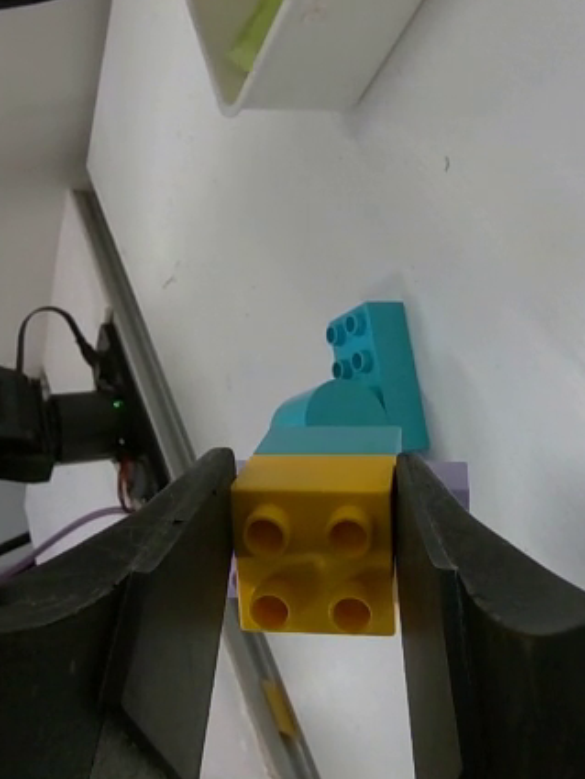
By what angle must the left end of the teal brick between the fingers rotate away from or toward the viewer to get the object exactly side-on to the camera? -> Turn it toward the viewer by 7 deg
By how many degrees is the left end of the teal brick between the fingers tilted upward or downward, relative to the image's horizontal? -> 0 deg
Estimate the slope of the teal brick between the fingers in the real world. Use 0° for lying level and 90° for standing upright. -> 51 deg
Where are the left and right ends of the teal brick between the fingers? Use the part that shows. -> (255, 440) and (400, 440)
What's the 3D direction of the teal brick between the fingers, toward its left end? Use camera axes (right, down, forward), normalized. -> x=-0.99, y=0.00, z=0.16
